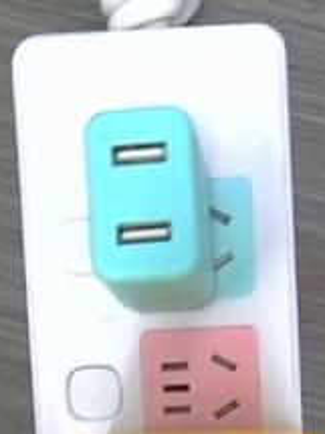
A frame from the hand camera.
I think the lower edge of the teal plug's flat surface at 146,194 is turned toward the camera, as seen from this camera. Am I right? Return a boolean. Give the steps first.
Normal (right, down, forward): [-0.05, -0.24, -0.97]
Result: true
